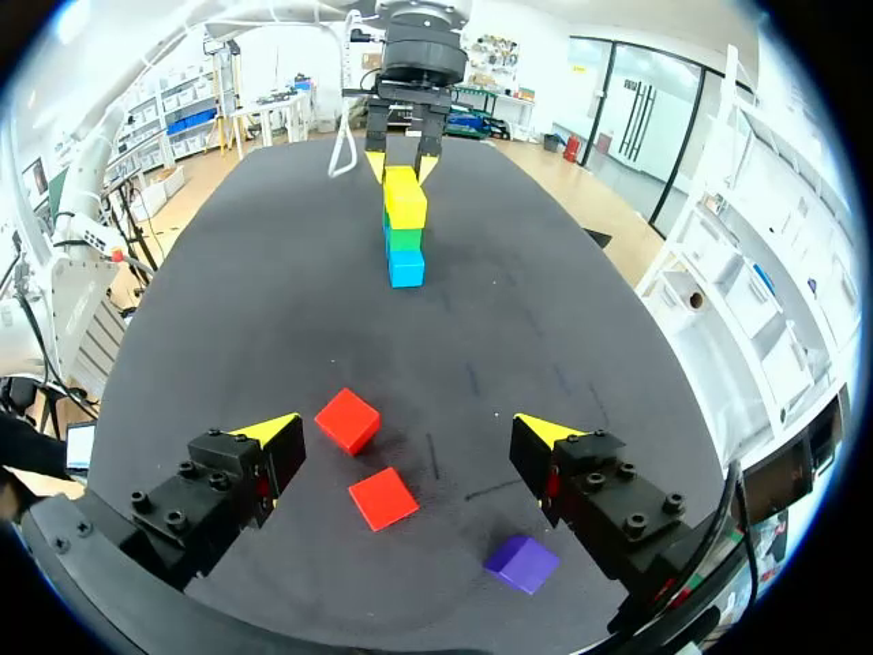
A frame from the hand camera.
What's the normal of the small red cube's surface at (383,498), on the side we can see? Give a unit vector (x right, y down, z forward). x=0.16, y=-0.61, z=-0.78
